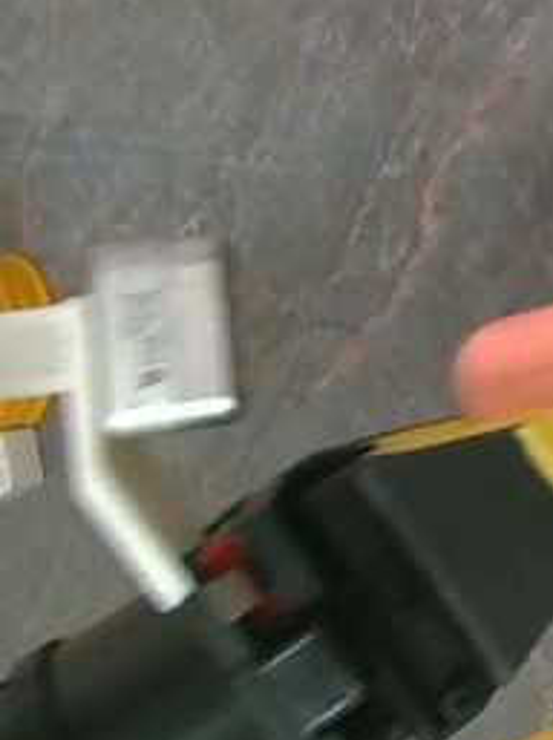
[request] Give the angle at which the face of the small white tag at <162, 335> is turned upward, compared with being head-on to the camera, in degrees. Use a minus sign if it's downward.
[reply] 3
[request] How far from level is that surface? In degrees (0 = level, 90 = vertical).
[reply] 56°
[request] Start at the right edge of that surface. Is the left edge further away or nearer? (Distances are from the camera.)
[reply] Further away
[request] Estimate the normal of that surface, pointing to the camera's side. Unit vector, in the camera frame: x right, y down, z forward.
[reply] (-0.07, -0.03, -1.00)
